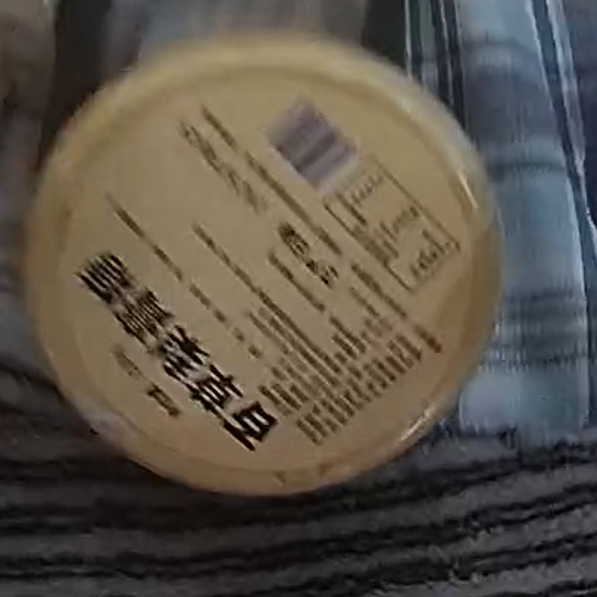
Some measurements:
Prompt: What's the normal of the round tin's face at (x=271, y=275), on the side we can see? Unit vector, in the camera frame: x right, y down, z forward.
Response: [0.04, 0.15, -0.99]

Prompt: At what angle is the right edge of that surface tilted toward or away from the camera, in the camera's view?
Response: 1 deg away from the camera

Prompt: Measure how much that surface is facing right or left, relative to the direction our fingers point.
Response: 4 deg left

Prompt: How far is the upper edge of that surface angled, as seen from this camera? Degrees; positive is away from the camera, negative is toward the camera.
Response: -7

